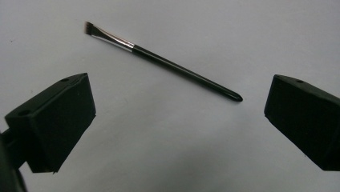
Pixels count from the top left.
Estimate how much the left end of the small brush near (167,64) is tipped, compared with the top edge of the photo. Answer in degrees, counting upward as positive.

25

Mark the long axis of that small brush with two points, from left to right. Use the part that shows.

(84,25) and (243,99)

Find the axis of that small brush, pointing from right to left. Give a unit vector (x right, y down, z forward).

(-0.90, -0.43, 0.04)

